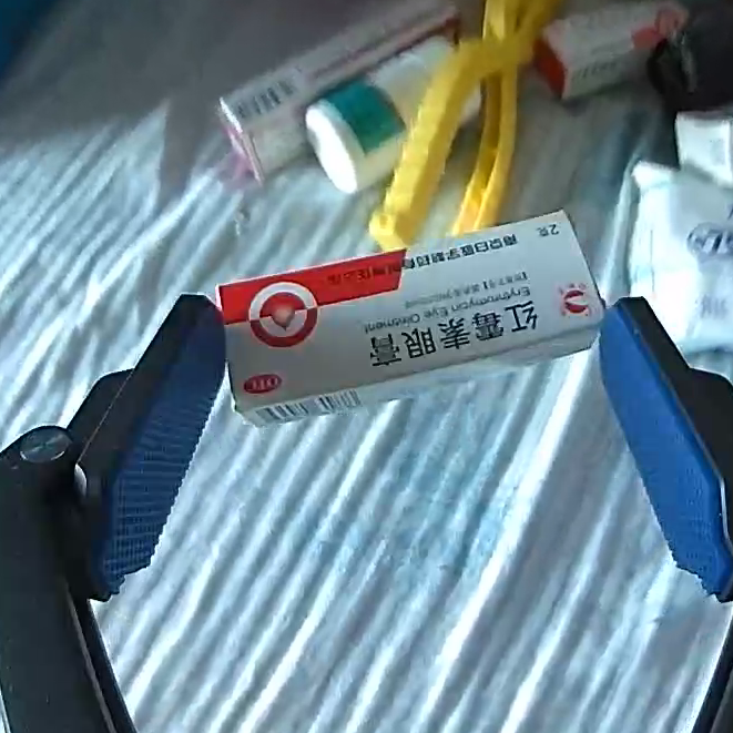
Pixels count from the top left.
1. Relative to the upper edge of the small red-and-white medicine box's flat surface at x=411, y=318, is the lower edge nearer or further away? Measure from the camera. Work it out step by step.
Normal (right, down, forward): (-0.09, -0.19, -0.98)
Result: nearer
